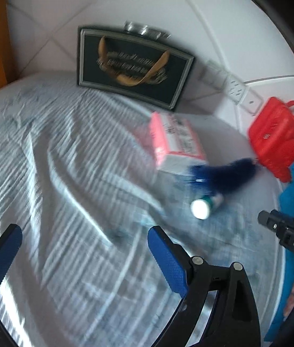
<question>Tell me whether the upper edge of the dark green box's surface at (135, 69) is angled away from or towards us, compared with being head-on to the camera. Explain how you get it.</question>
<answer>Normal (right, down, forward): x=-0.09, y=0.80, z=-0.59
Result: towards</answer>
